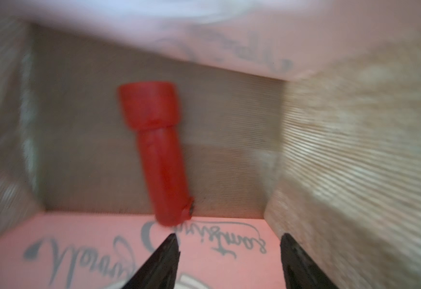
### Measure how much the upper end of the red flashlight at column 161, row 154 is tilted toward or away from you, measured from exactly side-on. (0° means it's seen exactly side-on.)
14° toward

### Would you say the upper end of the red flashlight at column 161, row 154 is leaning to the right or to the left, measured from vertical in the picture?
left

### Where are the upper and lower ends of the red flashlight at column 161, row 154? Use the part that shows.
column 146, row 81 and column 175, row 225

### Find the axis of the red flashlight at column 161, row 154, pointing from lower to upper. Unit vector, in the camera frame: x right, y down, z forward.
[-0.13, -0.97, -0.21]

